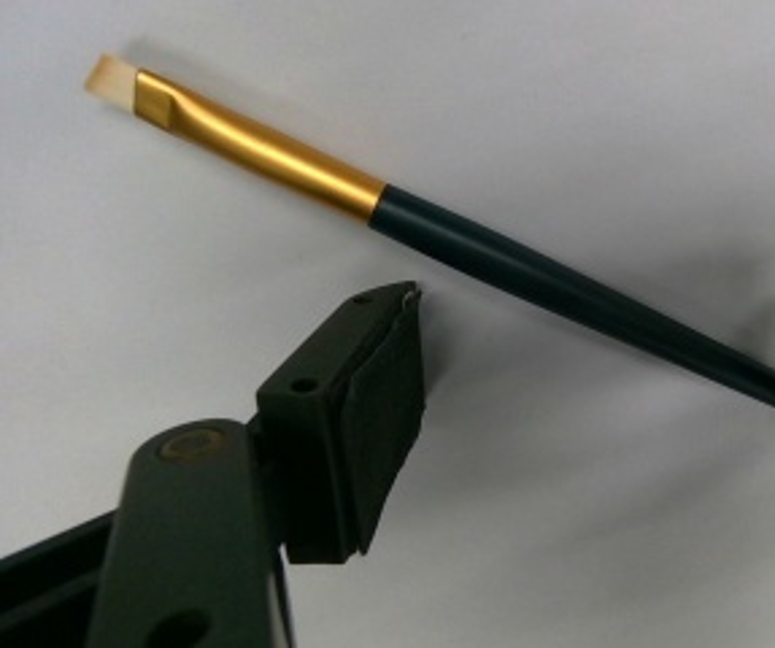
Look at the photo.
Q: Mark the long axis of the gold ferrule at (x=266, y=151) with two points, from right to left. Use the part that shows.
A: (x=377, y=201) and (x=130, y=89)
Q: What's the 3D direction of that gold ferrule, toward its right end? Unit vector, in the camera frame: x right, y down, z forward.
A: (0.92, 0.39, -0.05)
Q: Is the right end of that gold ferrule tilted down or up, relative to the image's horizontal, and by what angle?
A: Down by 24°.
